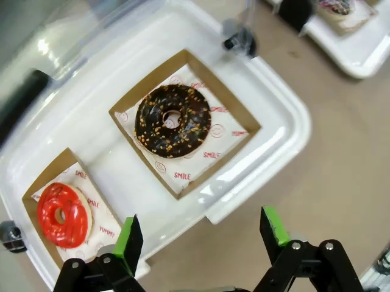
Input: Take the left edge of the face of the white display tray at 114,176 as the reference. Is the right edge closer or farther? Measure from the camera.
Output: Closer.
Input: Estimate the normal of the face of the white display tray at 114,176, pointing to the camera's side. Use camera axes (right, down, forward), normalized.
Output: [-0.09, -0.15, -0.98]
